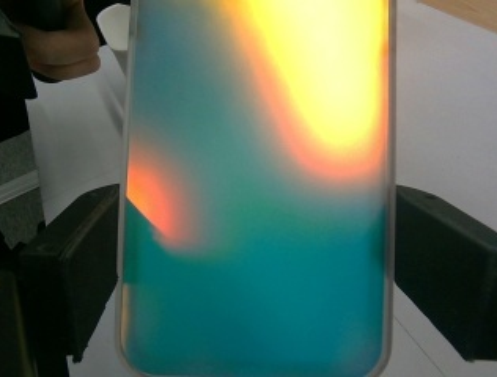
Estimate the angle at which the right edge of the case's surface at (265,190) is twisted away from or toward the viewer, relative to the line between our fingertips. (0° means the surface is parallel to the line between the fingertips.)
0 degrees.
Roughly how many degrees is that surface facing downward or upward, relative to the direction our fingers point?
21 degrees up.
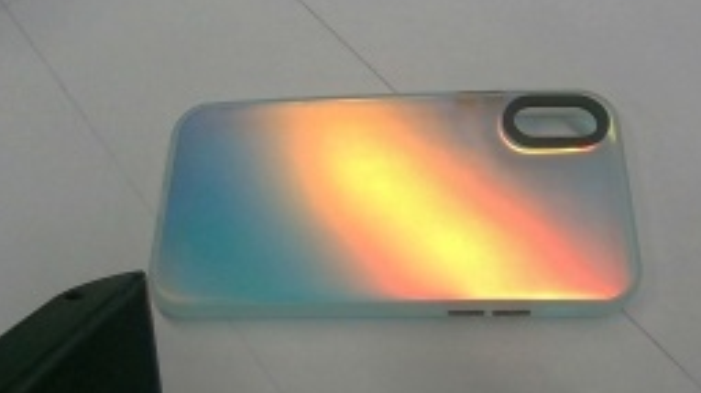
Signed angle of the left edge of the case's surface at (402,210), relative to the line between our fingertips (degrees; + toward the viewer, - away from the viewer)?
-7
